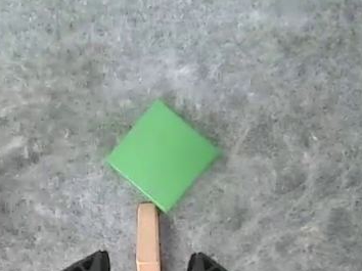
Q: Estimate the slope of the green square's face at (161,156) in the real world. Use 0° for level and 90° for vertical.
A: 1°.
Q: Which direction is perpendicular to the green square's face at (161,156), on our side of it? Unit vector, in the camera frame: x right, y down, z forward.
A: [0.01, -0.15, -0.99]
